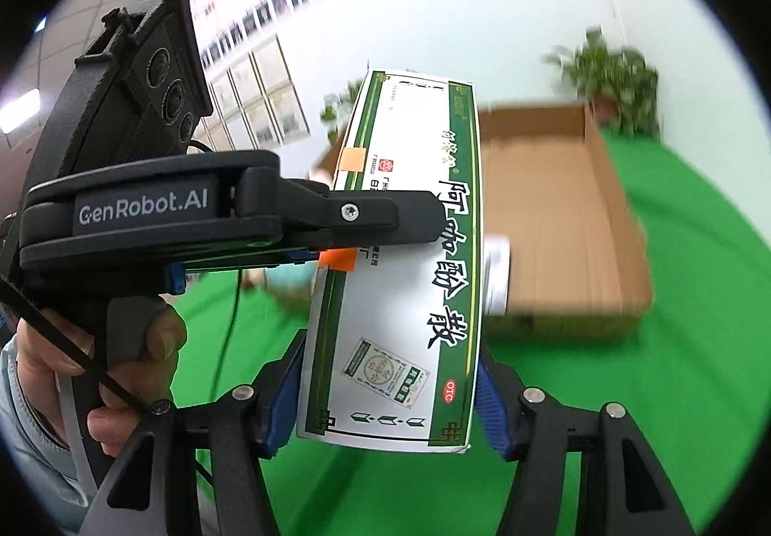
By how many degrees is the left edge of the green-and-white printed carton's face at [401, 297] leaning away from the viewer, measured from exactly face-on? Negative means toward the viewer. -5
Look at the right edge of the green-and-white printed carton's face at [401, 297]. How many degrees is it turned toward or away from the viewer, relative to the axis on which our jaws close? 2° away from the viewer
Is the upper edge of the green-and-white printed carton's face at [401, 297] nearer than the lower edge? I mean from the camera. no
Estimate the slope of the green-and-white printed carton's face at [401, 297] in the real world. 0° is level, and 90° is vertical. 42°
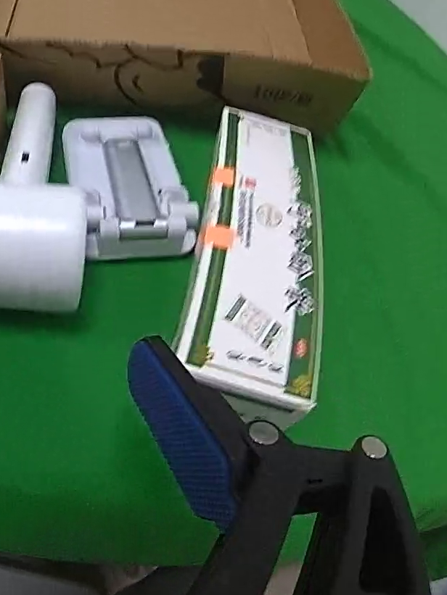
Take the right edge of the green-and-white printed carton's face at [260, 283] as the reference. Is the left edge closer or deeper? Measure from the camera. closer
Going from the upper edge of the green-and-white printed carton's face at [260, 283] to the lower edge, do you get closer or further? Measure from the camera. closer
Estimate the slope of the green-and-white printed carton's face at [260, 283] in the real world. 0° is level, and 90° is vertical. 1°
